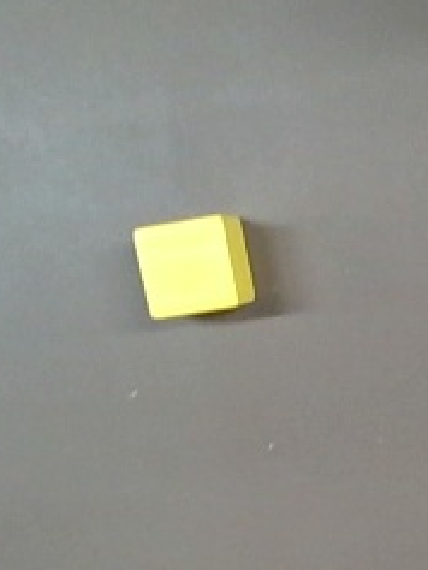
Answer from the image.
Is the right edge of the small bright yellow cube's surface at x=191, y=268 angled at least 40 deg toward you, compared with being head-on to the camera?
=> No
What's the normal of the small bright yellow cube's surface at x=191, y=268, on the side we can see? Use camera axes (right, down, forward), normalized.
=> x=-0.25, y=0.03, z=-0.97
